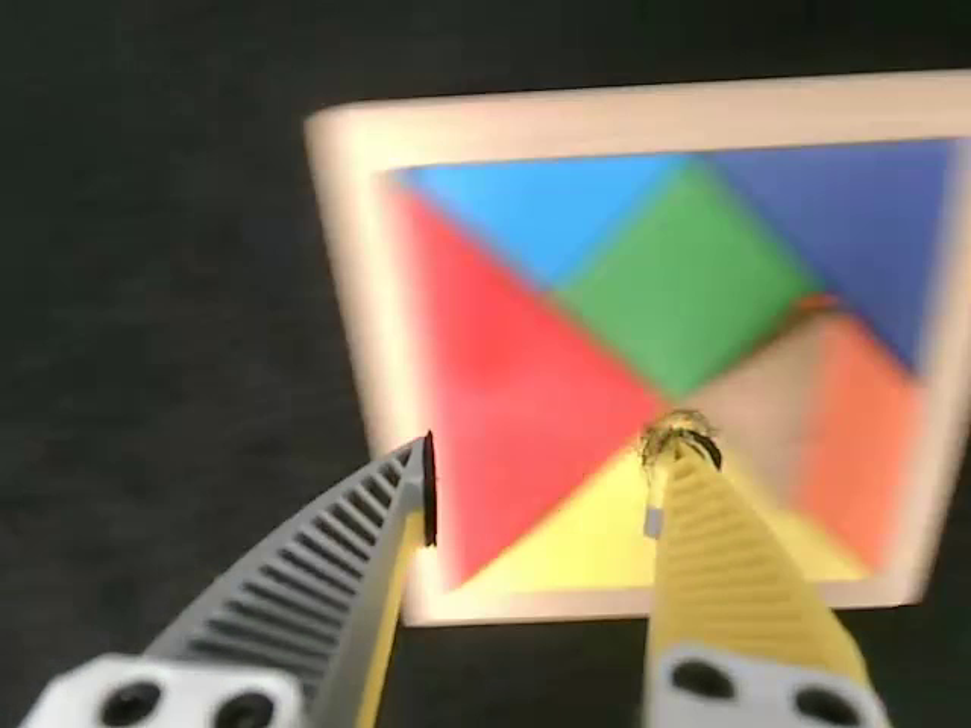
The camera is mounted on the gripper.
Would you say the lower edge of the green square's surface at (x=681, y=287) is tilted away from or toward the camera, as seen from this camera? away
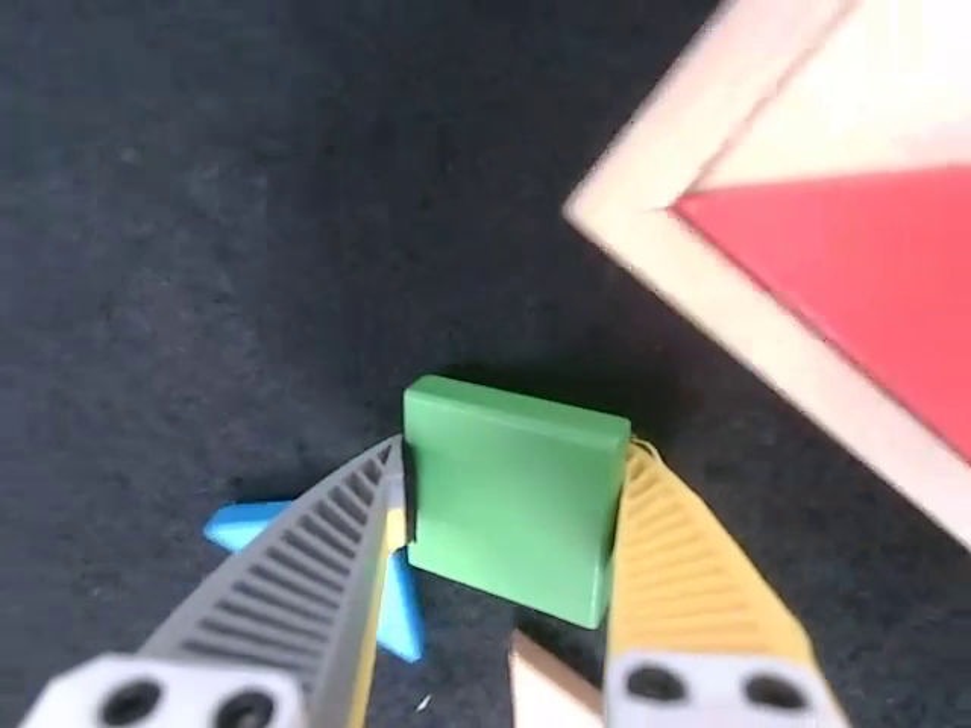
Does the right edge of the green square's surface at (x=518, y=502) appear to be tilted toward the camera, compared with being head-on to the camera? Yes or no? yes
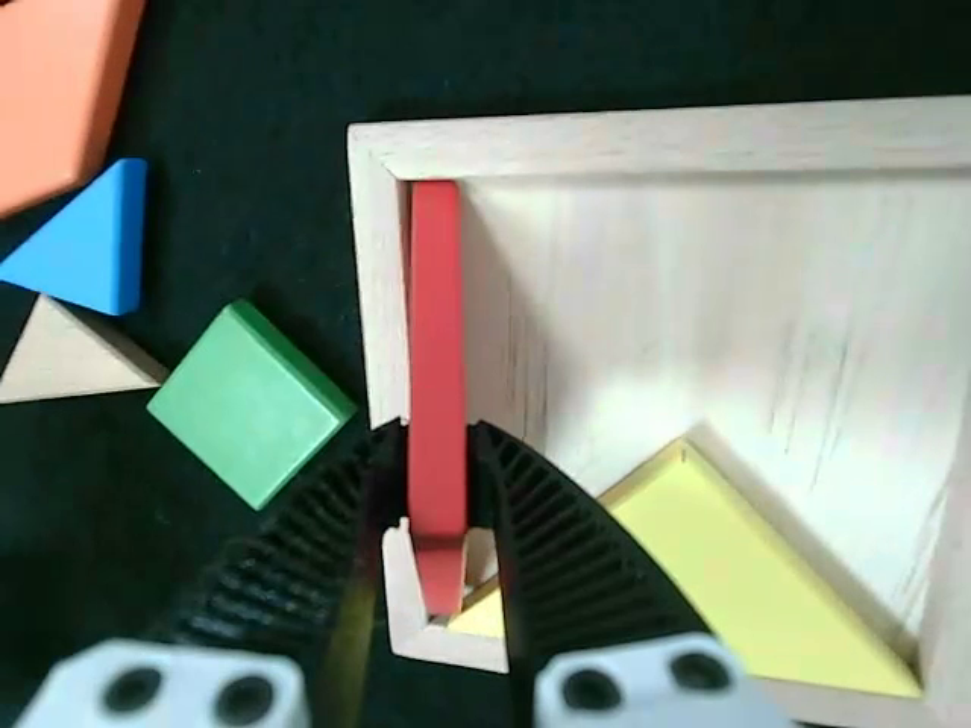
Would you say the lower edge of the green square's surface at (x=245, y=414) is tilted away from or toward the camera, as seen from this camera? away
